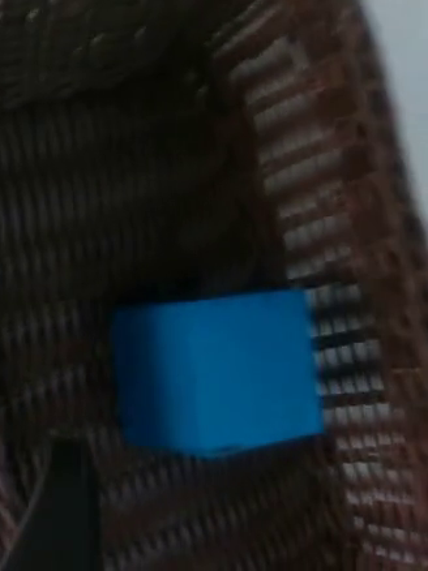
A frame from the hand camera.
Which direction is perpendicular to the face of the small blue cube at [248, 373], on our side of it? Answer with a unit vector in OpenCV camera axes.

[0.57, -0.09, -0.82]

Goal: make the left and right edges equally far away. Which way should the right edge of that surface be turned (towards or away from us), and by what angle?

turn it 37° towards us

